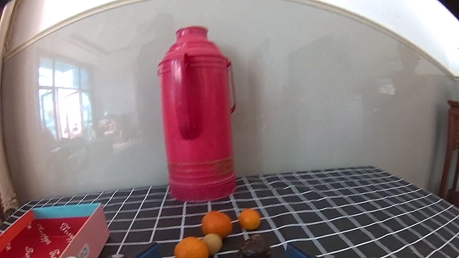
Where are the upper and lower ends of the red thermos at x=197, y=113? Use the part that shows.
x=192, y=26 and x=206, y=201
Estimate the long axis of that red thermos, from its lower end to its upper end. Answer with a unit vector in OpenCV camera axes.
[-0.05, -0.99, -0.13]
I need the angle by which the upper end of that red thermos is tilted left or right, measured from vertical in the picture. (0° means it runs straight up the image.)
5° left.
